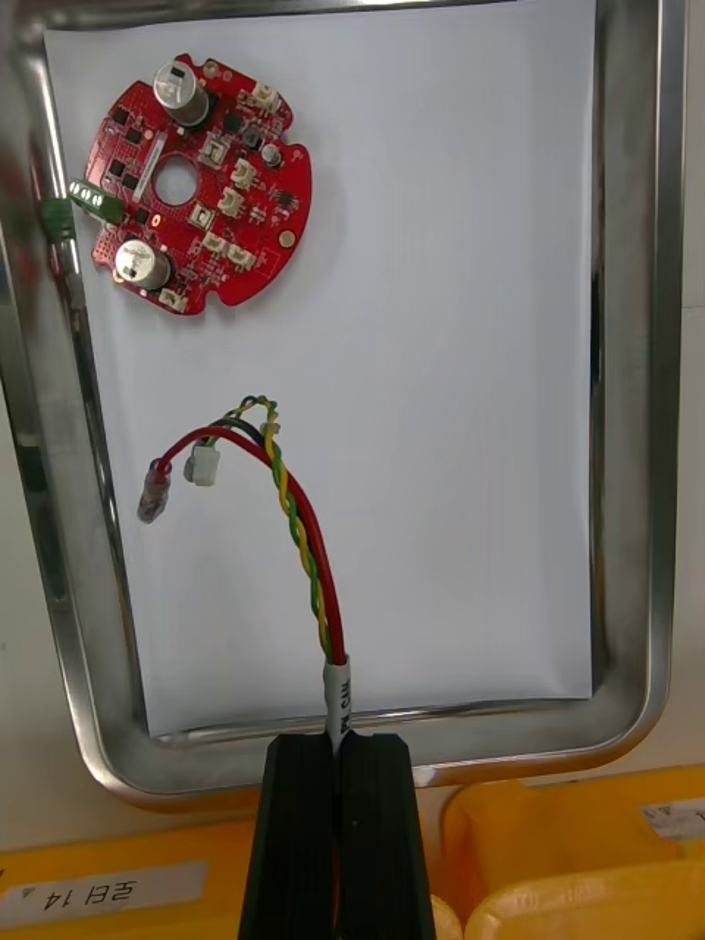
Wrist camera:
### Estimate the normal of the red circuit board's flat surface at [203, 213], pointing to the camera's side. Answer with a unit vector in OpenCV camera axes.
[-0.10, 0.12, -0.99]

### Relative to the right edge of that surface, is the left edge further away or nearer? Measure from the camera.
Further away.

